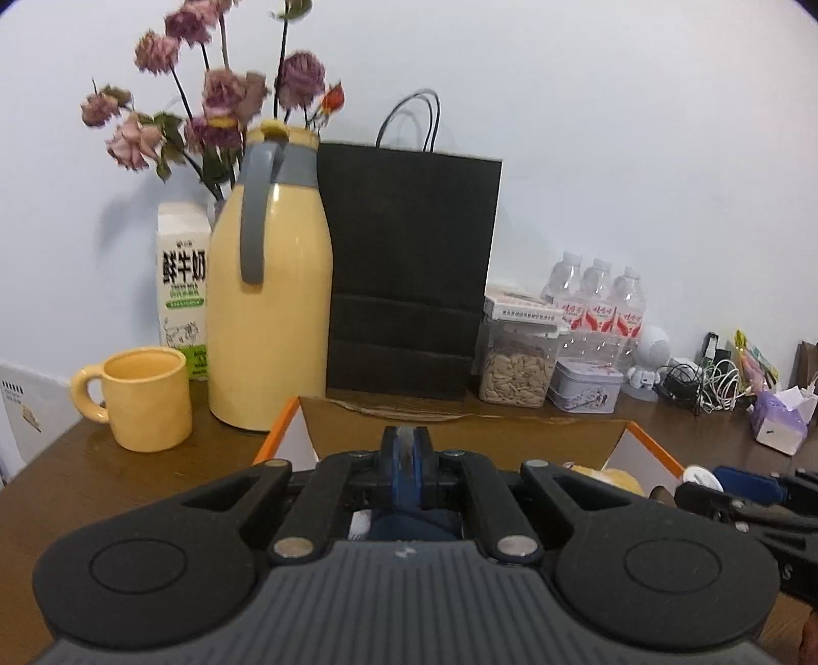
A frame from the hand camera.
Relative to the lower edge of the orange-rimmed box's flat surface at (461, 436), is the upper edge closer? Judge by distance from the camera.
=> yep
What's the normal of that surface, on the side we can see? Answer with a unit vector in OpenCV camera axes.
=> [0.03, 0.30, -0.95]
